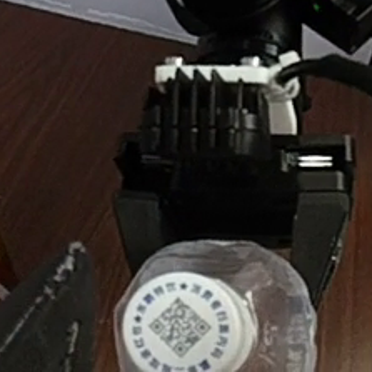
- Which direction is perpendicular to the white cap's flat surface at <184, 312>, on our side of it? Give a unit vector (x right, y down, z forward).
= (-0.26, -0.34, -0.90)
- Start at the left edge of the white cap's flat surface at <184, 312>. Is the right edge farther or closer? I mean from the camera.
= closer
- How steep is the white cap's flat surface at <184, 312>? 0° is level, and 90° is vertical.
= 26°
